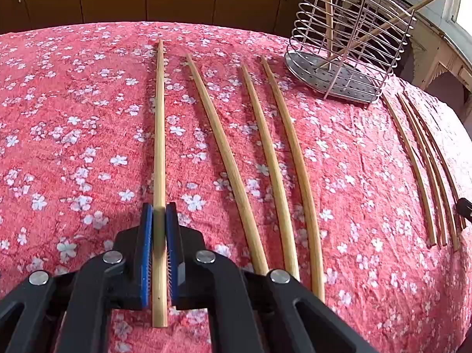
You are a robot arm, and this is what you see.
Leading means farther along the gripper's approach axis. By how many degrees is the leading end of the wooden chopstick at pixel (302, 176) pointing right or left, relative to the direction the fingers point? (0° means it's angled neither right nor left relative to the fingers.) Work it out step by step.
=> Ends: upper (261, 55); lower (318, 301)
Axis, lower to upper (right, down, forward): (-0.06, -0.84, 0.54)
Fingers: (-0.30, -0.36, 0.88)
Result: 9 deg right
